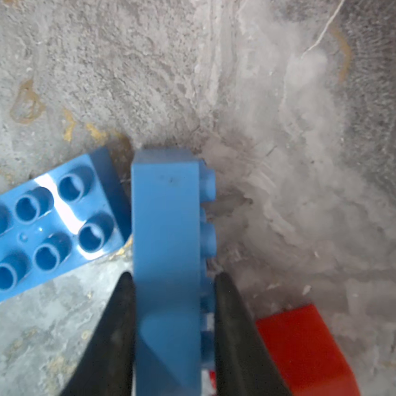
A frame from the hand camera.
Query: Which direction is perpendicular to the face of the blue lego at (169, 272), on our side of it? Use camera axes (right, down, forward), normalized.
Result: [0.09, 0.18, -0.98]
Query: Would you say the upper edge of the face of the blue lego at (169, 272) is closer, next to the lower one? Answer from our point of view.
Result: Yes
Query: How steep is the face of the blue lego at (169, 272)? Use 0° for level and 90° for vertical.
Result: 8 degrees
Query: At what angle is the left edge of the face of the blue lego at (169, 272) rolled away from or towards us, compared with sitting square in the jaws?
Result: 0 degrees
